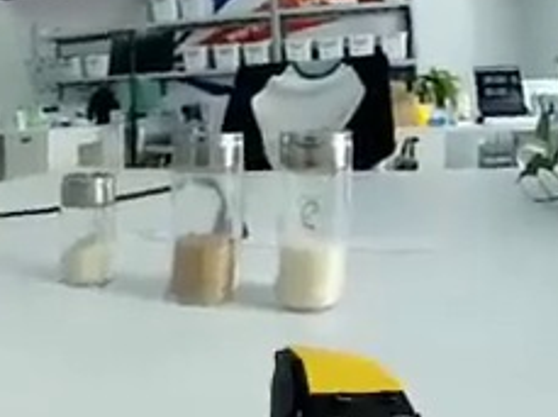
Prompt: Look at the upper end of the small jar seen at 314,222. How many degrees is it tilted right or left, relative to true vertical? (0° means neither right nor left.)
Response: Right by 1 degree.

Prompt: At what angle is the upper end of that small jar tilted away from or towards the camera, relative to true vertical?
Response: Towards by 2 degrees.

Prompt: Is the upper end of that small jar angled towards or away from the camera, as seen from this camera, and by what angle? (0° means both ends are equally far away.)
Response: Towards by 14 degrees.

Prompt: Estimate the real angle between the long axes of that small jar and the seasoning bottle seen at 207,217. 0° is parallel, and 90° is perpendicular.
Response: 4 degrees.

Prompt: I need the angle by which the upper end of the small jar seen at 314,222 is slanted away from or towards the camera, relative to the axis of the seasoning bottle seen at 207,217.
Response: Towards by 4 degrees.

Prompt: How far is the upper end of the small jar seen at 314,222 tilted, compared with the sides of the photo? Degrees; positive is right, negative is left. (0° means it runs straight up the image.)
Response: 4

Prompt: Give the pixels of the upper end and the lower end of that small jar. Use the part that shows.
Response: 316,132 and 305,311

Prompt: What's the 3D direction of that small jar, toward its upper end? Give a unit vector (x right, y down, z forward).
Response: [0.02, -0.98, -0.21]

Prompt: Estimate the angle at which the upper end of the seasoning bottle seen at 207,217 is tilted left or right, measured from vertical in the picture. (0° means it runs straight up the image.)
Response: Right by 2 degrees.

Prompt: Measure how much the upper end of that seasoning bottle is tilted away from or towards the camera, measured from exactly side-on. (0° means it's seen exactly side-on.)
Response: Towards by 10 degrees.

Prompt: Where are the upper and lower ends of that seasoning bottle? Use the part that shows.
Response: 207,130 and 202,304

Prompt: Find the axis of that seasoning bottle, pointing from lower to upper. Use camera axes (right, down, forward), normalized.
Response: [0.02, -0.99, -0.15]

